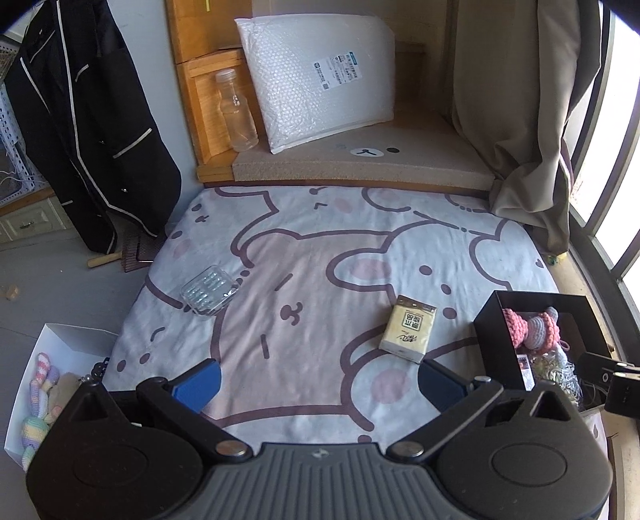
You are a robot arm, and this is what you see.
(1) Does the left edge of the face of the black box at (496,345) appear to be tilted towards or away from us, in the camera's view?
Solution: Away.
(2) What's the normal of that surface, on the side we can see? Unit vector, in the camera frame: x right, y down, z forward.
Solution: (-1.00, -0.04, 0.01)
